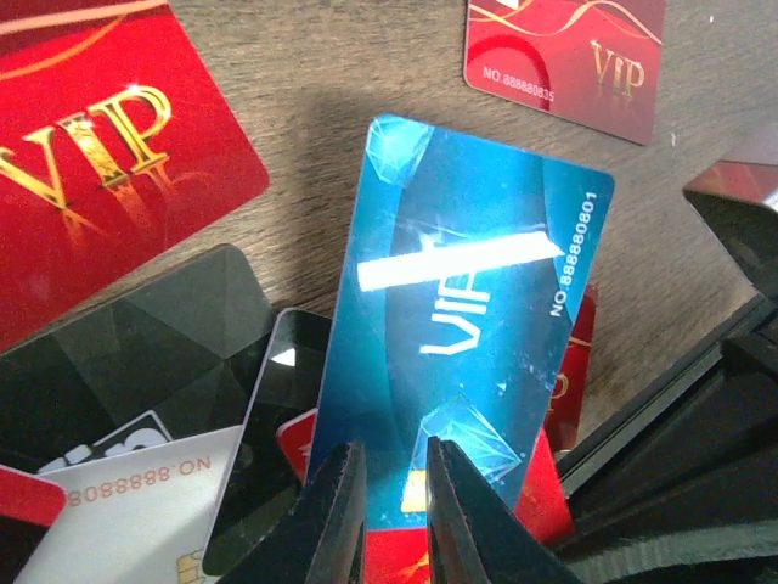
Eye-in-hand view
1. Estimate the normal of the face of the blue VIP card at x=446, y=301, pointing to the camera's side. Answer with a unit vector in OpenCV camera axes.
[0.23, 0.27, -0.93]
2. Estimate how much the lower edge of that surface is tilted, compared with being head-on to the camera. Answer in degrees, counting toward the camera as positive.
-18
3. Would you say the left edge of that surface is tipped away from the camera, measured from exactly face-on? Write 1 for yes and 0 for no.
0
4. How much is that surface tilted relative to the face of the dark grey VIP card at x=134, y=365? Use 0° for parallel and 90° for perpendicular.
21°
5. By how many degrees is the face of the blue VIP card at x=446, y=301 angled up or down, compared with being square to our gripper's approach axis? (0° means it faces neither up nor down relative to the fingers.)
up by 8°
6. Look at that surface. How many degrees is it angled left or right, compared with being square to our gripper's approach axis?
right by 14°
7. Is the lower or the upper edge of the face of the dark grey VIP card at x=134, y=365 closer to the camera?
the upper edge
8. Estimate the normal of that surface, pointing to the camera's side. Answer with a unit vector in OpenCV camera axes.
[0.54, 0.08, -0.84]
